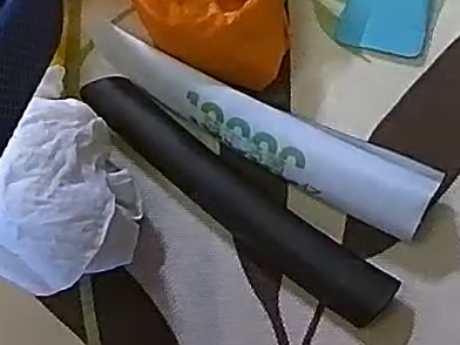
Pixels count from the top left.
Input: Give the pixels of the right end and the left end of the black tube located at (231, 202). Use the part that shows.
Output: (383, 312) and (92, 77)
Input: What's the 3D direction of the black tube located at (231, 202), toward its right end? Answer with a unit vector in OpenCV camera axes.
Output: (0.72, 0.61, -0.32)
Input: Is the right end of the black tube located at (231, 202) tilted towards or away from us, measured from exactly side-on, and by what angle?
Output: 18 degrees towards.
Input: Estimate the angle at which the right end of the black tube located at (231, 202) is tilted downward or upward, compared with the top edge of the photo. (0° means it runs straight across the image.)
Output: 39 degrees down.
